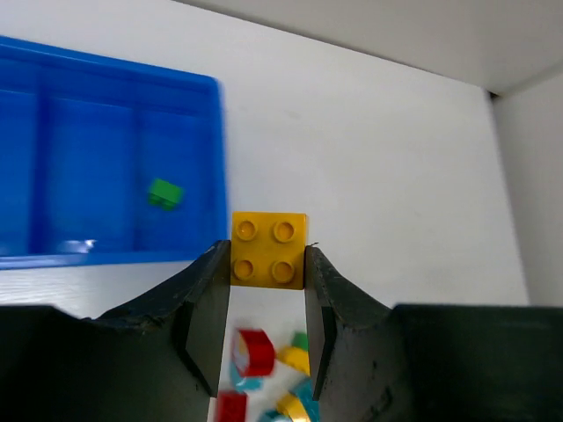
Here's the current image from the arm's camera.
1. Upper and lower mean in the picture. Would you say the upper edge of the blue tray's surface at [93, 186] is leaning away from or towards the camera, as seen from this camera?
away
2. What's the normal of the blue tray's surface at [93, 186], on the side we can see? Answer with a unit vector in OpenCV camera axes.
(0.46, -0.21, -0.87)
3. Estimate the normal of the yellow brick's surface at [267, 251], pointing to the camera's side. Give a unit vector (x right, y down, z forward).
(-0.11, -0.01, -0.99)
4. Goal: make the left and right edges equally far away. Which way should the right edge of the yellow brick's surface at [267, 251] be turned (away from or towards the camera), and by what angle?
turn it away from the camera by 9 degrees
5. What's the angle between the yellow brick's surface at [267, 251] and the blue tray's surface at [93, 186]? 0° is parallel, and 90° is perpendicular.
36 degrees
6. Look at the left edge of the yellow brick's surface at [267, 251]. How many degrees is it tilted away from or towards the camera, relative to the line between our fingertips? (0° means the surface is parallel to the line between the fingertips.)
away by 6 degrees
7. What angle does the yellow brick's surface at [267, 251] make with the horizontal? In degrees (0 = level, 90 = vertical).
36 degrees
